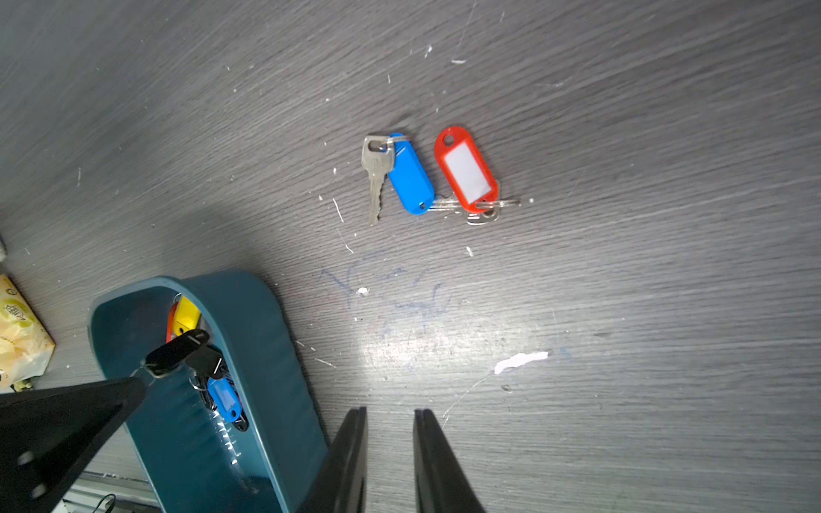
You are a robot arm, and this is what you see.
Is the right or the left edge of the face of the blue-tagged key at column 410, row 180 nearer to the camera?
Right.

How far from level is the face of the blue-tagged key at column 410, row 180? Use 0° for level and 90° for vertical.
1 deg.

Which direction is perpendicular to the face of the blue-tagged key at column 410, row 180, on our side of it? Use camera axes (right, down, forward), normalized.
[-0.35, 0.23, -0.91]

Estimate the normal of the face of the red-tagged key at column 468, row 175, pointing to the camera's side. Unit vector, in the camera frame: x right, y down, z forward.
[-0.32, 0.22, -0.92]

